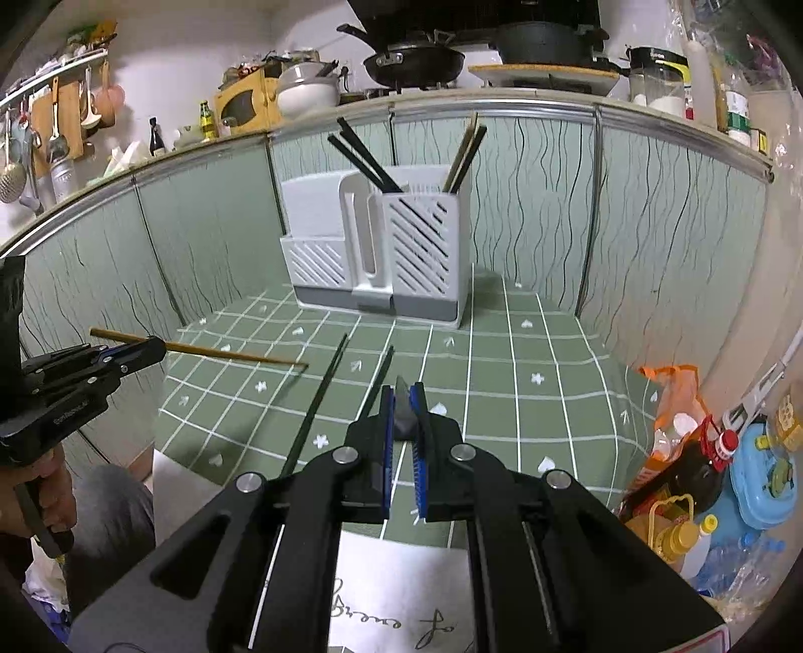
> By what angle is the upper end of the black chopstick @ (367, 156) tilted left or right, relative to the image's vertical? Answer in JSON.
{"direction": "left", "degrees": 40}
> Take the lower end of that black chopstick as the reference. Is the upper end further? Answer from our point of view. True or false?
False
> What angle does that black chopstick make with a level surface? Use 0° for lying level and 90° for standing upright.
58 deg
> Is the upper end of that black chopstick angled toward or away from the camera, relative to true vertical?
Toward
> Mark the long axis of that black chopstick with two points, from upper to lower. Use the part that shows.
(335, 119) and (398, 194)
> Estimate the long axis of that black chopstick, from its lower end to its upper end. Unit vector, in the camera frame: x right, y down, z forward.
[-0.56, -0.53, -0.64]
